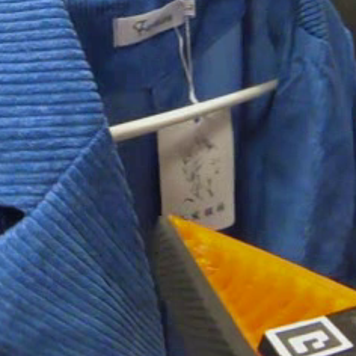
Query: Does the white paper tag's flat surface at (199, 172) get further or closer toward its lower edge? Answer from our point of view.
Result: Further.
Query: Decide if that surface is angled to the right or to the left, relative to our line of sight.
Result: To the right.
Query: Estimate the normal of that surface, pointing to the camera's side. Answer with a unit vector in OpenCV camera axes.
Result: [0.54, 0.30, -0.78]
